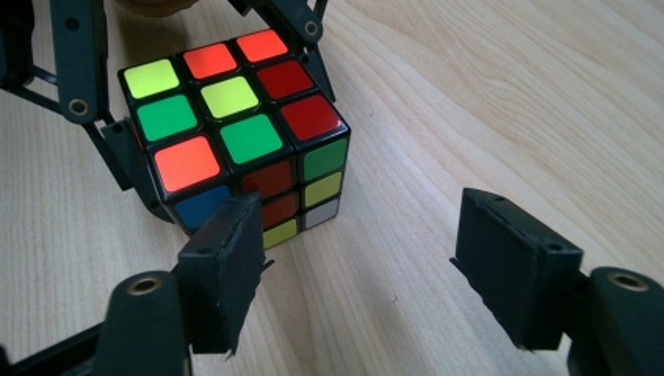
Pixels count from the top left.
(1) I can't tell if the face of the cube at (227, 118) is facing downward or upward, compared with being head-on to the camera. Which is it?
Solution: Up.
